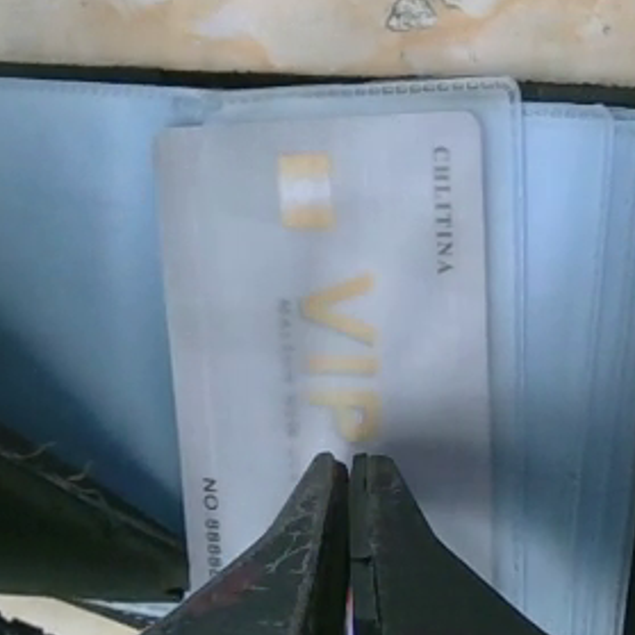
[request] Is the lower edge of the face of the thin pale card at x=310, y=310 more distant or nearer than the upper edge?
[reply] more distant
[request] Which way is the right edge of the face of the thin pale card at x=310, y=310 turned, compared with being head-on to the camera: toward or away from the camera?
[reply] toward
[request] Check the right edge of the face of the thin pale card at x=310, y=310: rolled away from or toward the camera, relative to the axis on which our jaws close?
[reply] toward
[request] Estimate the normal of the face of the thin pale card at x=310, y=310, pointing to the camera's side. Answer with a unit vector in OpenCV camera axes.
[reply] (-0.42, 0.16, -0.89)
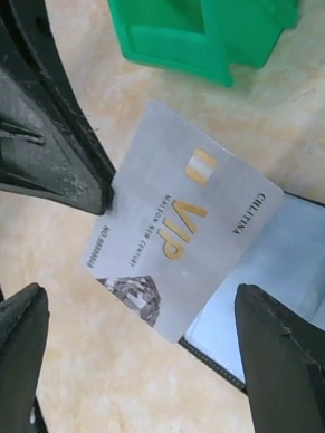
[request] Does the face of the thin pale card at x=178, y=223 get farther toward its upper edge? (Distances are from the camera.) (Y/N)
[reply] N
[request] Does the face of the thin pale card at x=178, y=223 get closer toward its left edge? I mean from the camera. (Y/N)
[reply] N
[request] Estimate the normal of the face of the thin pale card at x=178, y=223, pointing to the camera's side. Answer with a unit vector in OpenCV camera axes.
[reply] (-0.57, 0.32, -0.76)
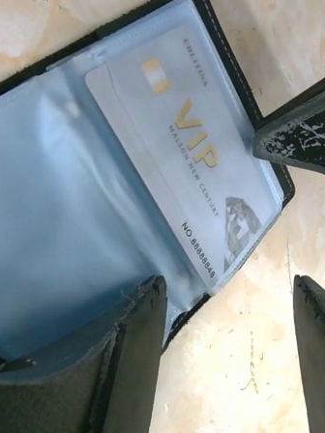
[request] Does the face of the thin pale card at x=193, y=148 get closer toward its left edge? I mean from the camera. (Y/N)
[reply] Y
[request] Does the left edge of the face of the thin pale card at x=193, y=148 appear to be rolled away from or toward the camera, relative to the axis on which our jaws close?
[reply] toward
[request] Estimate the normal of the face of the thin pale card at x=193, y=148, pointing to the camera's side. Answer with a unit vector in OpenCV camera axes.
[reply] (0.61, -0.05, -0.79)
